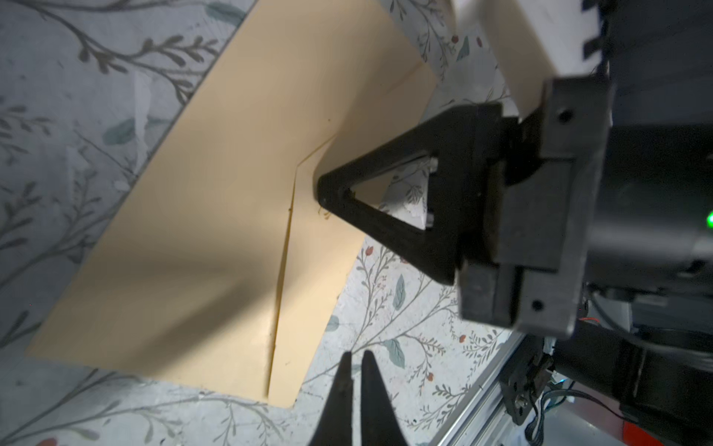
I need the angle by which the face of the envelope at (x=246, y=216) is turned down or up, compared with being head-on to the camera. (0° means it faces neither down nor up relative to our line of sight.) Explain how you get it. Normal (right, down, forward): (0.51, 0.08, -0.86)
Result: 3° down
